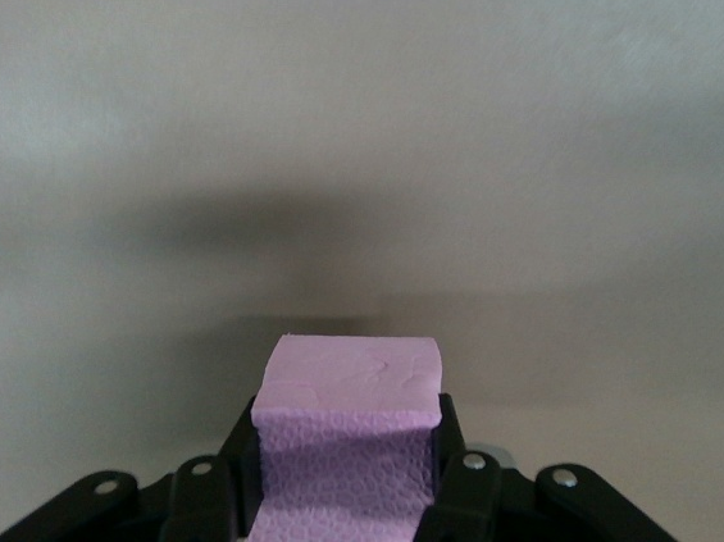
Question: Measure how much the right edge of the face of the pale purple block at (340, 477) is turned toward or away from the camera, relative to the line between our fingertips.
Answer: Toward the camera by 5 deg

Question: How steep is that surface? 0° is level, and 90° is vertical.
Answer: 4 deg

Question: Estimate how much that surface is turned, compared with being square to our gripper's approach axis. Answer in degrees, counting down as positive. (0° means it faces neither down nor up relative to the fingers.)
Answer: 4

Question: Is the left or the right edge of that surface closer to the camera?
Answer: The right edge

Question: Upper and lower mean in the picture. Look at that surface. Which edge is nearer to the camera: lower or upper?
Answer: The upper edge

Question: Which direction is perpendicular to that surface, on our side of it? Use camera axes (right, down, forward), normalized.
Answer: (-0.11, 0.25, -0.96)

